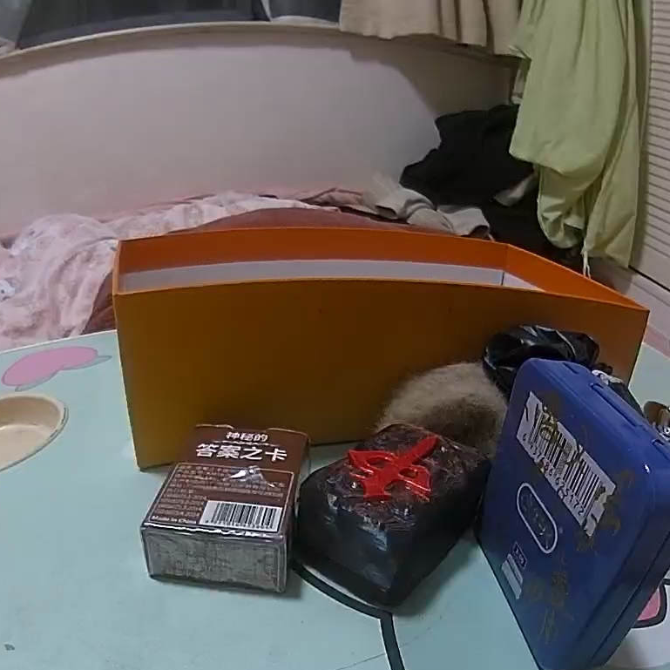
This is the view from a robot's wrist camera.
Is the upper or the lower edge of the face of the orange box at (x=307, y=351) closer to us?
the upper edge
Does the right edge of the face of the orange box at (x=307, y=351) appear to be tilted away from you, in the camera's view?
yes
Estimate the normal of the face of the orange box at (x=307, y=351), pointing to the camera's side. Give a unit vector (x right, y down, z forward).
(0.30, 0.34, -0.89)
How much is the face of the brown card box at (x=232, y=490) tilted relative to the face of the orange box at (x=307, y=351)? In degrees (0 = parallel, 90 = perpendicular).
88 degrees
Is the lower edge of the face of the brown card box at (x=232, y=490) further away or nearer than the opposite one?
nearer
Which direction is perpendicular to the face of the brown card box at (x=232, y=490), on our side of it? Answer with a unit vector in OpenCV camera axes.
(0.07, -0.92, -0.38)
